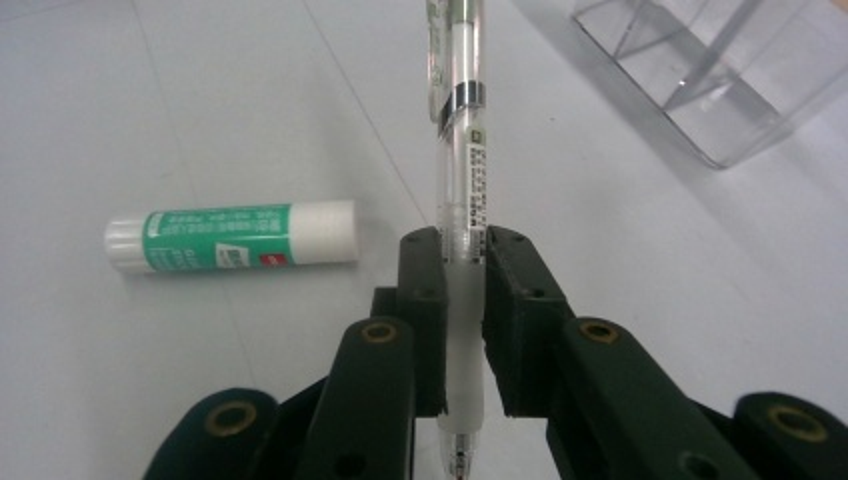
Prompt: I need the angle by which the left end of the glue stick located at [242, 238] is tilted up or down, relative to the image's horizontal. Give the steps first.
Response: Ends: left [105, 245]; right [356, 232]
Result: 3 degrees down

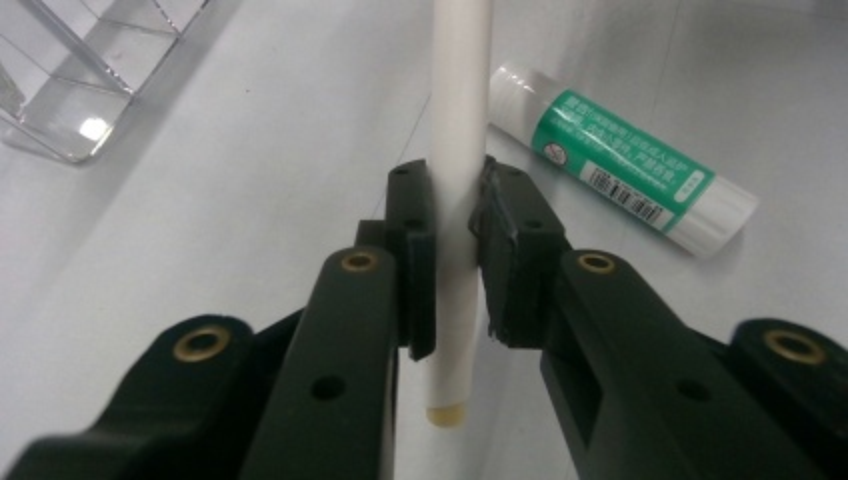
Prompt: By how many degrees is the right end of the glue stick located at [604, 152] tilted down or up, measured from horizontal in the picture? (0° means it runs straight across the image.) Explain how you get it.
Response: Ends: right [733, 235]; left [490, 80]
Result: 32 degrees down

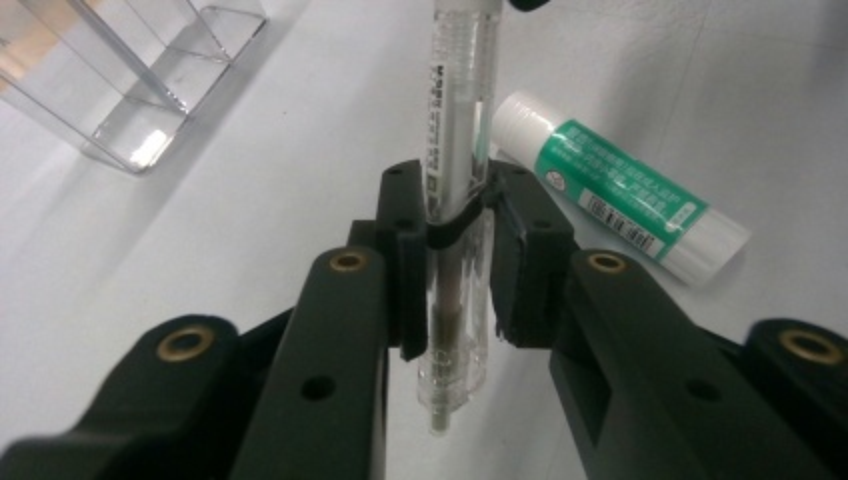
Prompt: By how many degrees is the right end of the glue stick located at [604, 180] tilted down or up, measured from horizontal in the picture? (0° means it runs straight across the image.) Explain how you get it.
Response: Ends: right [722, 265]; left [499, 107]
Result: 35 degrees down

